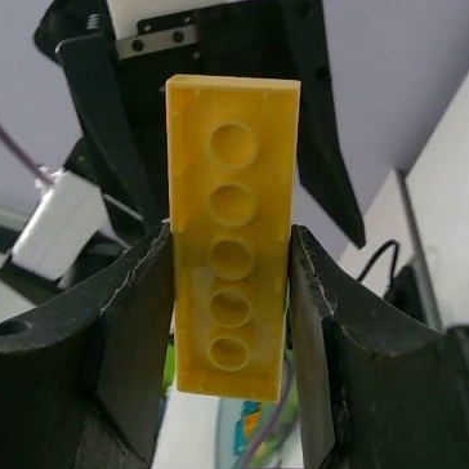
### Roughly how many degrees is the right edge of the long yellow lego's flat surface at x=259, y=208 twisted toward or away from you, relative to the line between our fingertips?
4° toward

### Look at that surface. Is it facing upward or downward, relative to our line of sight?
down

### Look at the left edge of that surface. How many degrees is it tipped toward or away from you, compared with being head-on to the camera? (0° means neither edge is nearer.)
4° away

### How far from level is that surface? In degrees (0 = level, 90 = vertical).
87°

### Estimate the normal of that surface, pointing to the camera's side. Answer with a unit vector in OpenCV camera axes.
x=-0.11, y=0.43, z=-0.90

